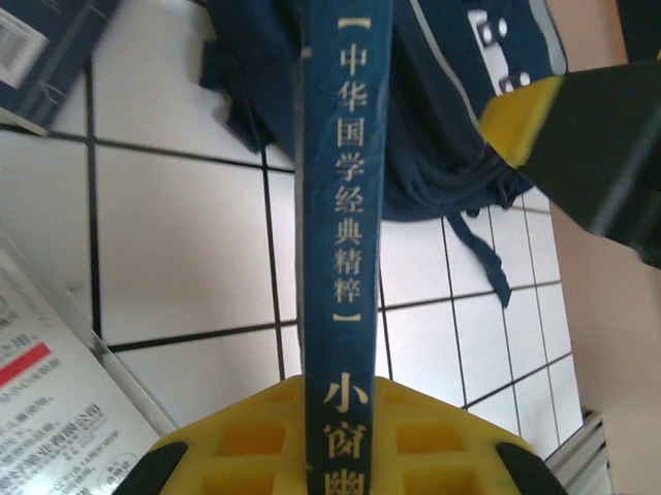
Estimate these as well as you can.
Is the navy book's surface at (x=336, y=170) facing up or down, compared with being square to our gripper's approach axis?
Up.

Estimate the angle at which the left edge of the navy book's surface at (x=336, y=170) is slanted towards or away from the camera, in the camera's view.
0°.

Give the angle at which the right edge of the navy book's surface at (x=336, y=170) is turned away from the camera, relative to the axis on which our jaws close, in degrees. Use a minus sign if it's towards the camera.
0

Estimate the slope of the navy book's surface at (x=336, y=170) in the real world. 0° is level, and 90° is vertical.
47°.

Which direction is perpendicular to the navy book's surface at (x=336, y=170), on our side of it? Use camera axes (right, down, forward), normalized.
(-0.01, 0.19, -0.98)

